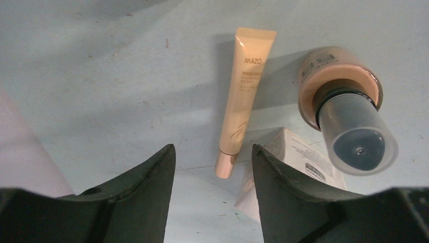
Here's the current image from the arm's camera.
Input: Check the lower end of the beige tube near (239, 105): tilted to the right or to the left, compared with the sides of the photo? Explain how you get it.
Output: Ends: lower (222, 178); upper (256, 28)
Result: left
